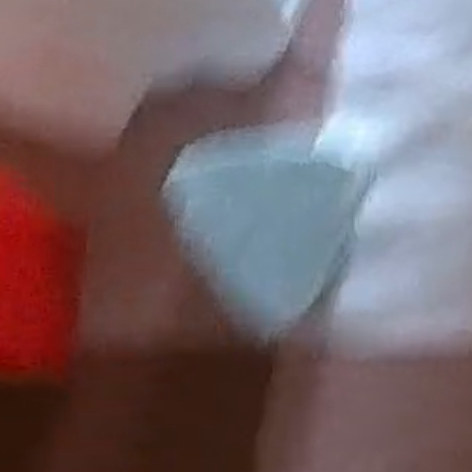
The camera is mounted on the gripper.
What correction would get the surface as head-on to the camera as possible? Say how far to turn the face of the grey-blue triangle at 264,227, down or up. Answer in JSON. {"turn": "down", "degrees": 11}
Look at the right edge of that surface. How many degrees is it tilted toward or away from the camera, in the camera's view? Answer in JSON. {"direction": "toward", "degrees": 11}
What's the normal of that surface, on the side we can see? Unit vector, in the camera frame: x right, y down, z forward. (-0.21, -0.19, -0.96)
